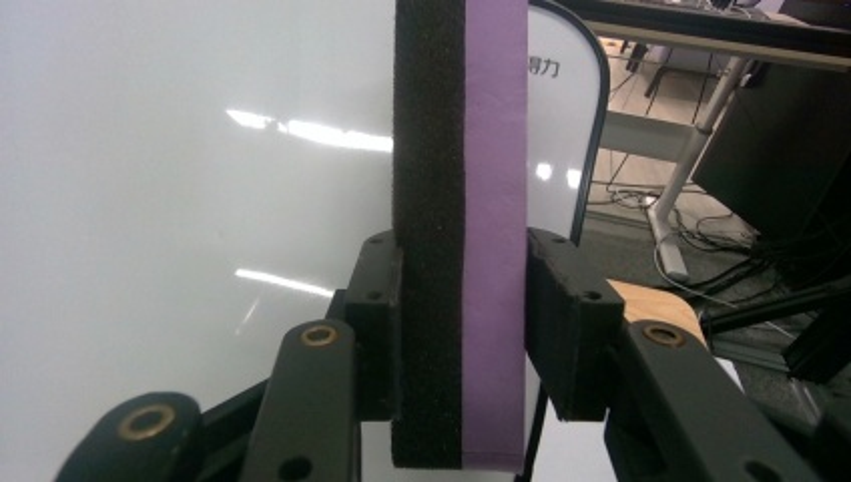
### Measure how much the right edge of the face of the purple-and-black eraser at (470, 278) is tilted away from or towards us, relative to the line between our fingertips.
towards us by 3 deg

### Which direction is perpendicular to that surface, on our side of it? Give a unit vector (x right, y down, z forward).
[-0.04, 0.06, -1.00]

